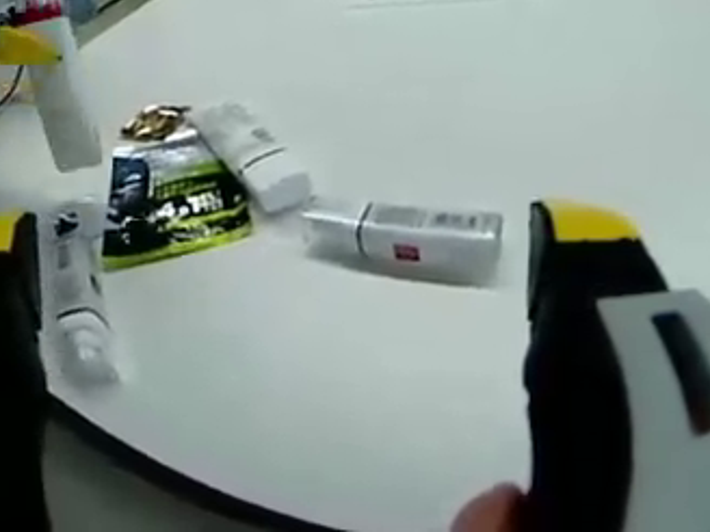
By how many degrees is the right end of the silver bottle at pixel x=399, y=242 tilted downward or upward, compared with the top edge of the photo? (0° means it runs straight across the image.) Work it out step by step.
Ends: right x=502, y=249; left x=297, y=227
Result: down by 6 degrees
